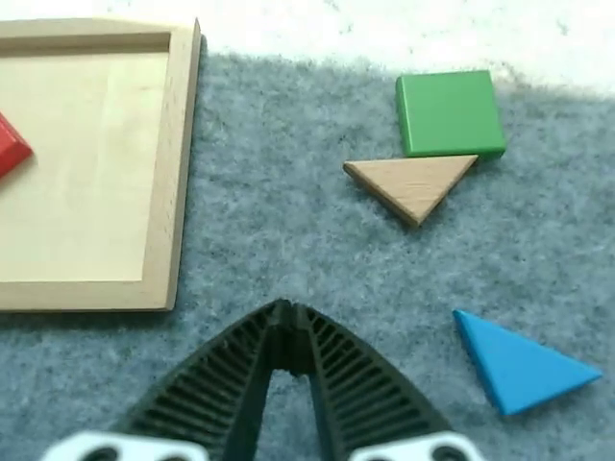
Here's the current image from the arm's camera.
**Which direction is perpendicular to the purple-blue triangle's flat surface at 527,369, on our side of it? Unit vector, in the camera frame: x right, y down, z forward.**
x=-0.05, y=-0.31, z=-0.95

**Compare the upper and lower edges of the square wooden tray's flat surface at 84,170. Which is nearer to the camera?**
The lower edge

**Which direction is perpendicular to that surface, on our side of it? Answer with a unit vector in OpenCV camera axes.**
x=-0.05, y=-0.29, z=-0.96

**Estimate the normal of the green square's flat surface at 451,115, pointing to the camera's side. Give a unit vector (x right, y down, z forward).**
x=-0.06, y=-0.29, z=-0.95

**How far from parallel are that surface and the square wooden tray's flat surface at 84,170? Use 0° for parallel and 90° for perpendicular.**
1 deg

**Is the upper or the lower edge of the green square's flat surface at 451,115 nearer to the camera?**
The lower edge

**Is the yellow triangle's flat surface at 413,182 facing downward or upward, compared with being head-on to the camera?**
Upward

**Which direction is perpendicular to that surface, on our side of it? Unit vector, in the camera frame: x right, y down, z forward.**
x=-0.04, y=-0.29, z=-0.96

